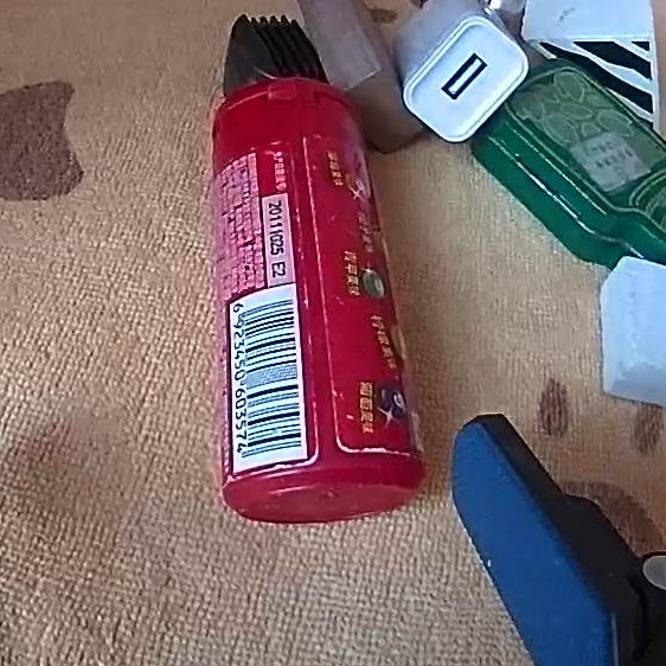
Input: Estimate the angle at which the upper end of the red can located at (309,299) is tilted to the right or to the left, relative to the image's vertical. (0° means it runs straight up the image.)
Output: to the left by 8°
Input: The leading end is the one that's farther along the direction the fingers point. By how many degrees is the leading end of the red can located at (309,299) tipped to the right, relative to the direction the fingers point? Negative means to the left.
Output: -1
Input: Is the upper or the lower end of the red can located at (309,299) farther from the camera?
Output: the upper end
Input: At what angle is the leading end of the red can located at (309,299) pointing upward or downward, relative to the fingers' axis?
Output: upward by 36°
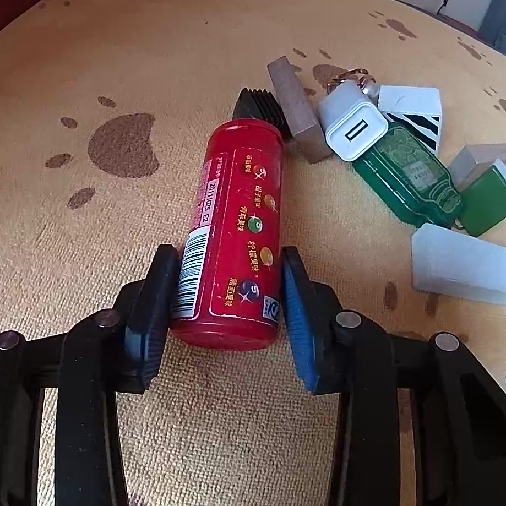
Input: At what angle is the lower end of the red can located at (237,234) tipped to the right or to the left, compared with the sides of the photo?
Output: to the left by 5°
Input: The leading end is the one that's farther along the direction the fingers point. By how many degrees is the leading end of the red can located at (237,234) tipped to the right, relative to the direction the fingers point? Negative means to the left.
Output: 6
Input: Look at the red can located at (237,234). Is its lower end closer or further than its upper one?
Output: closer
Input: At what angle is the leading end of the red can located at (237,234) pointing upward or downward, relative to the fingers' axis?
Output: upward by 34°
